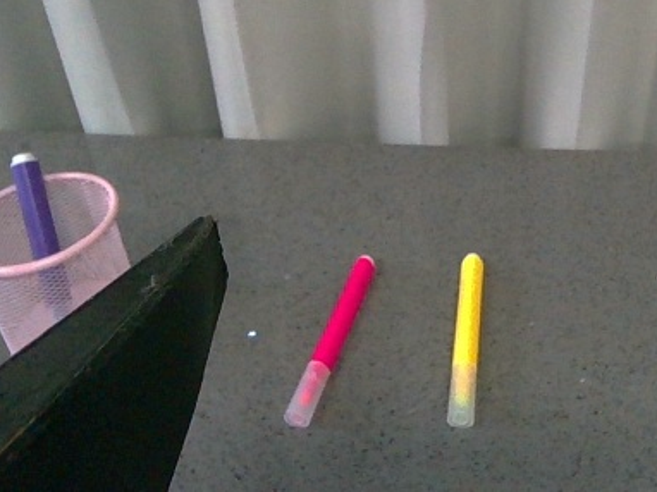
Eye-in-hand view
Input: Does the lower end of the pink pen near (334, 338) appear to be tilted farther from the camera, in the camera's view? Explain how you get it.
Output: Ends: lower (294, 427); upper (370, 257)
Axis, upper to lower (right, down, forward): (-0.34, 0.65, -0.68)
Result: no
